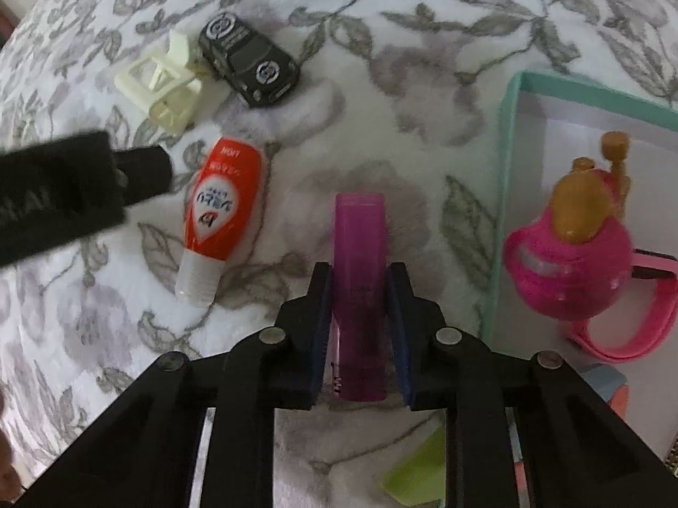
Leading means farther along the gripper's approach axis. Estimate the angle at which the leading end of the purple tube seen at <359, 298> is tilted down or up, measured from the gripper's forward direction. up by 59°
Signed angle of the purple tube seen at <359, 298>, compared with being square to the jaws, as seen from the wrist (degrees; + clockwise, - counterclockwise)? 1
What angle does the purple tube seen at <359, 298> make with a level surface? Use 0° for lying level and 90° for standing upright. 2°
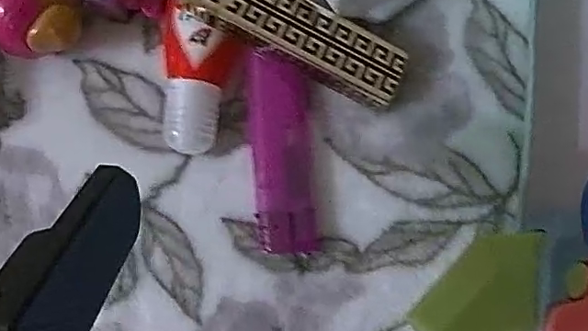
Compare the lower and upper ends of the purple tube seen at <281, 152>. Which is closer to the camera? the lower end
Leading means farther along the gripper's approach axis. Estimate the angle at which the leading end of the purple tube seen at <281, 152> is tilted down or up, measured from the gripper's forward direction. up by 52°
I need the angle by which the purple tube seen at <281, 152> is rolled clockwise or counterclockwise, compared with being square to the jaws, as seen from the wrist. counterclockwise by 8°
